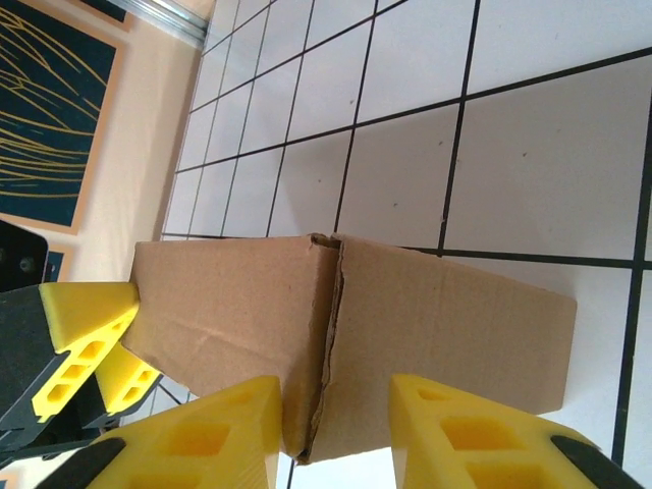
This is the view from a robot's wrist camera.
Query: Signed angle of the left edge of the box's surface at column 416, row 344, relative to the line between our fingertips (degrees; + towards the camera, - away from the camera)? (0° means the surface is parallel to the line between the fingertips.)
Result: 40
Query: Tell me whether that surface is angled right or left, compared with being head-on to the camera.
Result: right
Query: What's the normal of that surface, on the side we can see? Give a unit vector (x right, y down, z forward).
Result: x=0.63, y=0.01, z=-0.77
